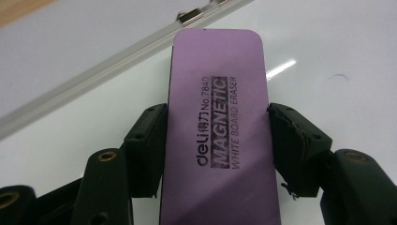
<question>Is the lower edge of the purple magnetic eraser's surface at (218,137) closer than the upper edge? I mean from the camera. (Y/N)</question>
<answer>Y</answer>
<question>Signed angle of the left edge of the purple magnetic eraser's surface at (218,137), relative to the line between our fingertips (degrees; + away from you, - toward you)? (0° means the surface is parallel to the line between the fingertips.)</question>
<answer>0</answer>
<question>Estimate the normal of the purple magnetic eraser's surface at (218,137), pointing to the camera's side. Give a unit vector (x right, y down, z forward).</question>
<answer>[0.00, -0.34, -0.94]</answer>
